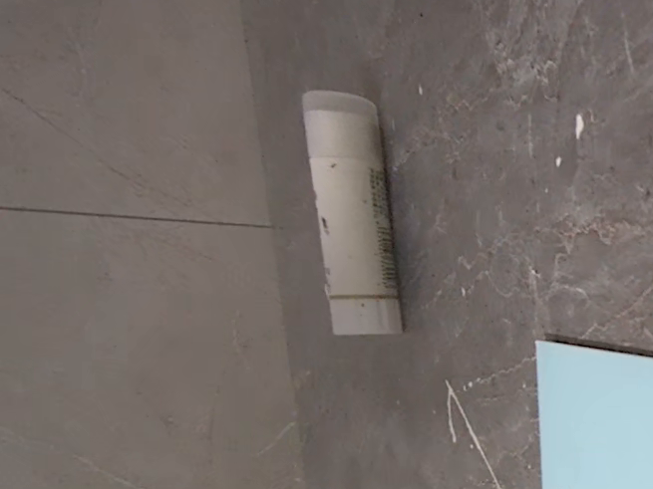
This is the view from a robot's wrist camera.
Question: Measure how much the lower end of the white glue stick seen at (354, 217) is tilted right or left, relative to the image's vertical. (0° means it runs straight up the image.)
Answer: 7° right

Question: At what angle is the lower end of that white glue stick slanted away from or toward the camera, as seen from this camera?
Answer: 7° toward

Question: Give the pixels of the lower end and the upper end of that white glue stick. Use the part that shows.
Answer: (368, 334) and (339, 92)

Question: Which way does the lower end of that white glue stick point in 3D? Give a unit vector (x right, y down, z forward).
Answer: [0.04, 0.99, -0.09]

